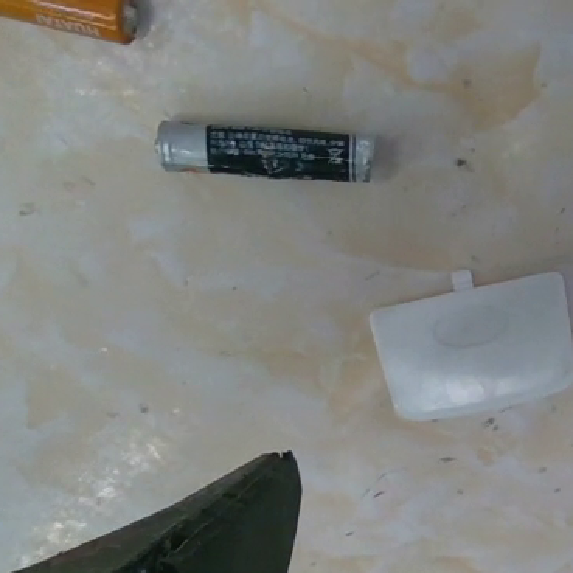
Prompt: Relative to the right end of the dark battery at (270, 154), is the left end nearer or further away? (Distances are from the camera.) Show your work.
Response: Ends: left (156, 147); right (374, 159)
Axis, right to left (right, down, forward): x=-0.99, y=-0.02, z=0.16
Result: Further away.

